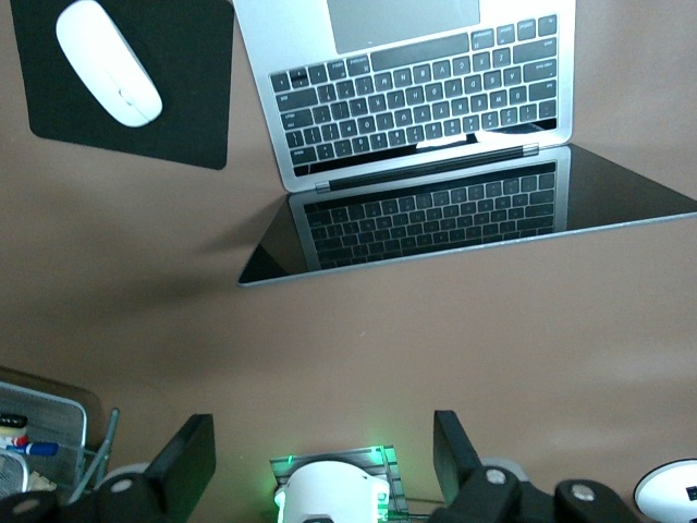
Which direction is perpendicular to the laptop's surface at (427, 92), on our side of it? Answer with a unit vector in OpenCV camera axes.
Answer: (-0.03, 0.44, -0.90)
